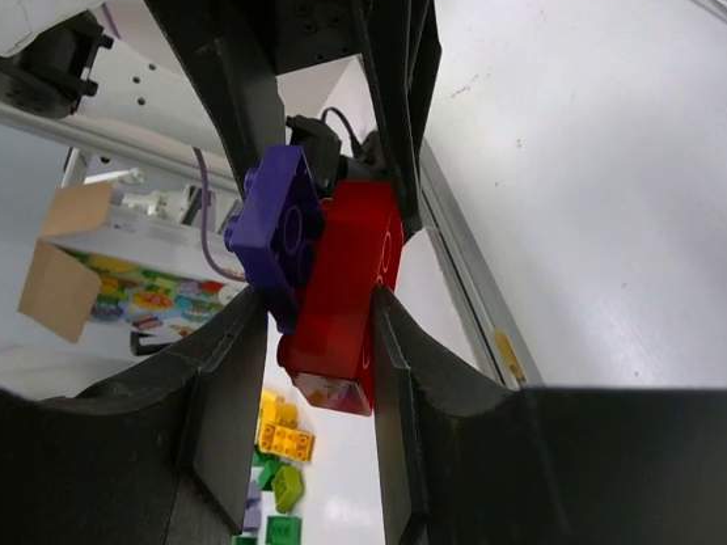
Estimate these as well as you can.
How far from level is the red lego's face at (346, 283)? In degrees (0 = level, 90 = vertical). 50 degrees
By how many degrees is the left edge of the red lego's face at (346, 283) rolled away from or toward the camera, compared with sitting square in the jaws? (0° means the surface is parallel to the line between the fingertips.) 8 degrees away
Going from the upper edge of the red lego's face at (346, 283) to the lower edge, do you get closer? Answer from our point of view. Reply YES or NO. YES
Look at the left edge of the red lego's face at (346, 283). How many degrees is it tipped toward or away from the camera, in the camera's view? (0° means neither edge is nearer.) 8 degrees away
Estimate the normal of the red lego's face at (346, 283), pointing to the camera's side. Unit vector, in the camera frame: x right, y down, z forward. [-0.10, -0.46, -0.88]
